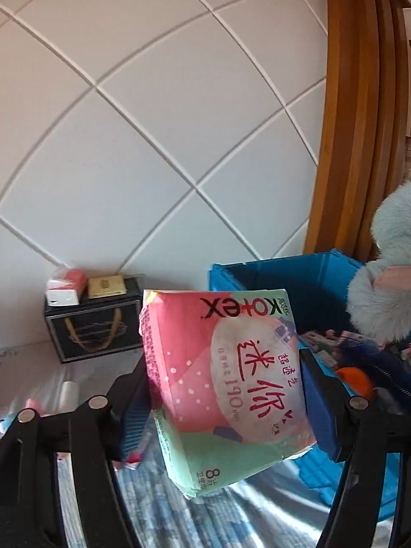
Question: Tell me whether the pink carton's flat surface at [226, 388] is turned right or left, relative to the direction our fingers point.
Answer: Right

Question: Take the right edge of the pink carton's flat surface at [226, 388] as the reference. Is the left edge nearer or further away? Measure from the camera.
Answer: Nearer

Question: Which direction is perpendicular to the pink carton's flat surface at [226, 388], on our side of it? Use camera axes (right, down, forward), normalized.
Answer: [0.25, -0.37, -0.90]

